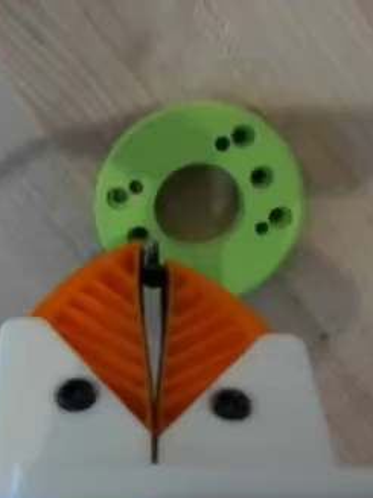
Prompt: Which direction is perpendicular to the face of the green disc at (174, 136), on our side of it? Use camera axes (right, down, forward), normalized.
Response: [0.05, 0.19, -0.98]

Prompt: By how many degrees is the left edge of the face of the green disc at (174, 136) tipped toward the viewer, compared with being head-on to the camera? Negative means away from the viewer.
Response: 1

